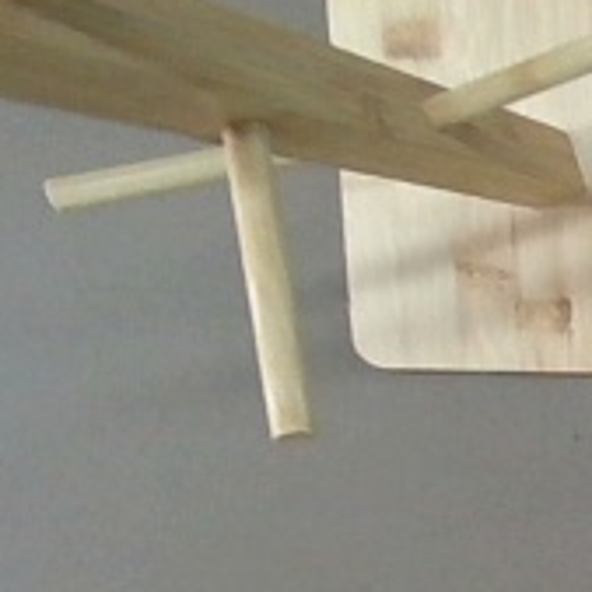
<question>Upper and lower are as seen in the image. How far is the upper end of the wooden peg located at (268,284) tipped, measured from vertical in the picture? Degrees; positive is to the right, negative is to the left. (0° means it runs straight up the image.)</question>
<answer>-9</answer>
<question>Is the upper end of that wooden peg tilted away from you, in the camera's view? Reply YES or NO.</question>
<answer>YES</answer>
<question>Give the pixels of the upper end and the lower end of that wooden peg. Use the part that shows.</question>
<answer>(243,123) and (292,436)</answer>
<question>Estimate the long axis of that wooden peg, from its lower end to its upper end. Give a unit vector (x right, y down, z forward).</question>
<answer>(-0.09, -0.90, 0.42)</answer>
